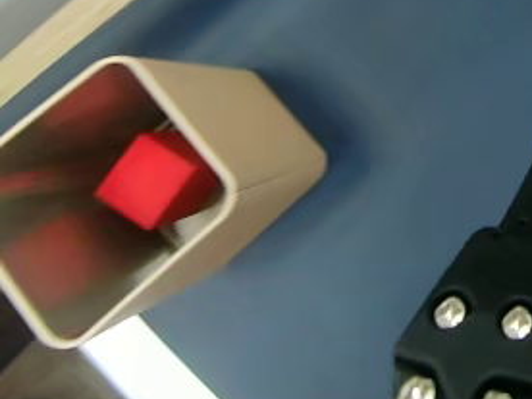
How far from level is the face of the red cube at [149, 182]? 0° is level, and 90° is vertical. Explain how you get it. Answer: Normal (right, down, forward): [-0.52, 0.18, -0.83]
Up: [-0.41, 0.12, -0.91]
Result: 9°
